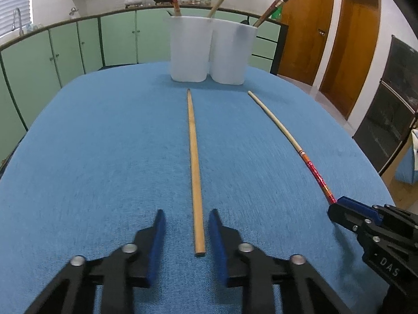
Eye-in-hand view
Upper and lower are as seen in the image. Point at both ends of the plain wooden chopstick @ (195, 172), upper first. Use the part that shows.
(188, 88) and (200, 255)
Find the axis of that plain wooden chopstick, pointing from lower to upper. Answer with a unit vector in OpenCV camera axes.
(-0.11, -0.72, 0.68)
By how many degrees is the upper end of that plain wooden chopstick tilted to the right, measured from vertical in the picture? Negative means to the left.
-4
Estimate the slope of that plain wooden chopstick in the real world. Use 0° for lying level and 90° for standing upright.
0°
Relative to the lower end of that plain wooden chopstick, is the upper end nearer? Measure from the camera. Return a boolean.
false
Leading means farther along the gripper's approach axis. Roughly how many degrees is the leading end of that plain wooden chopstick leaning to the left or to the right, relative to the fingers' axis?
1° left
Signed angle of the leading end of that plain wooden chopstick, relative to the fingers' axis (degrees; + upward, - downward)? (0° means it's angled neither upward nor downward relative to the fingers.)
35
